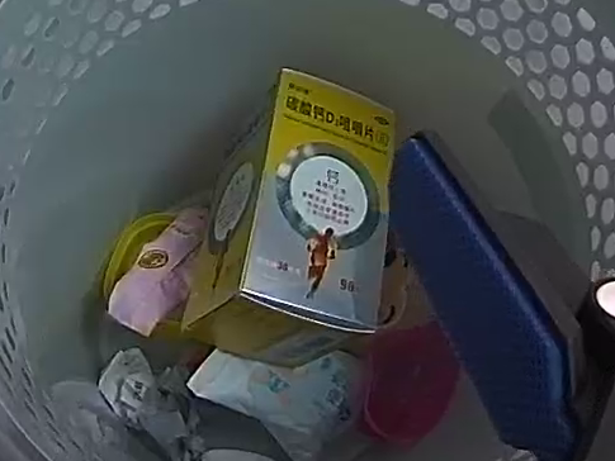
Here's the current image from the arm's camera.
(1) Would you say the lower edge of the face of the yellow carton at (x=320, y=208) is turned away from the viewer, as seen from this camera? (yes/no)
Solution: no
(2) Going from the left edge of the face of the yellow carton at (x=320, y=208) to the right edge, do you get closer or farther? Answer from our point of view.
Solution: farther
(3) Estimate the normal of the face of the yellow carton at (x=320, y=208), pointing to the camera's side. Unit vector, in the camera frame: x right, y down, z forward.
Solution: x=0.46, y=-0.35, z=-0.81
